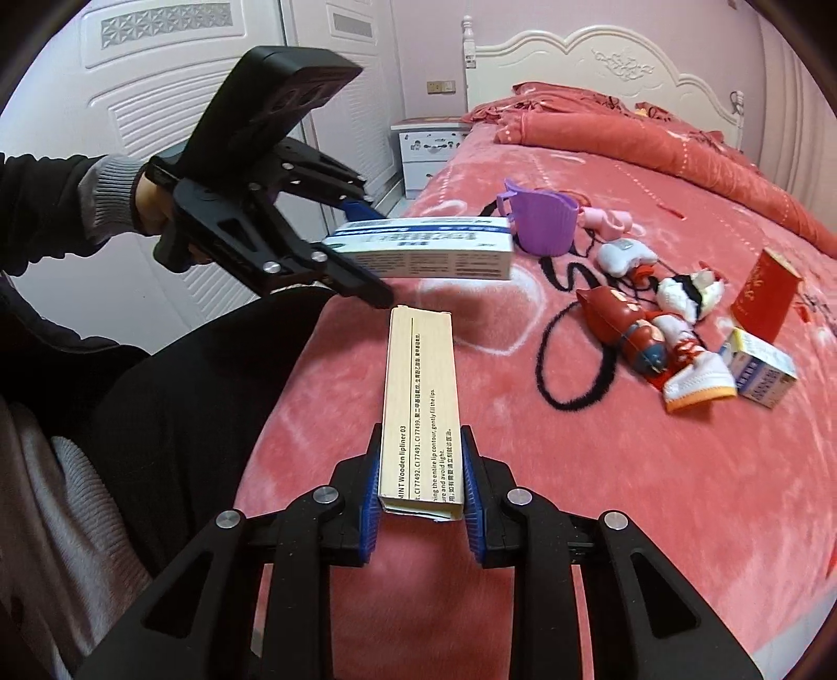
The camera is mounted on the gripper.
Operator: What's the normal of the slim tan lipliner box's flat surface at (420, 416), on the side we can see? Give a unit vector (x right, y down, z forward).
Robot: [0.07, -0.71, -0.70]
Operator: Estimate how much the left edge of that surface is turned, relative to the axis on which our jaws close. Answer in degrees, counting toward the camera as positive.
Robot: 4
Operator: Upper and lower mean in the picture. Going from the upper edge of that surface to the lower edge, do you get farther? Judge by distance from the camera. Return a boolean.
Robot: false
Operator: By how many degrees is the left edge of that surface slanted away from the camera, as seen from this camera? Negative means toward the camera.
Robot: -5
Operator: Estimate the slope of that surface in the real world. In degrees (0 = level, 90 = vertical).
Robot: 9°
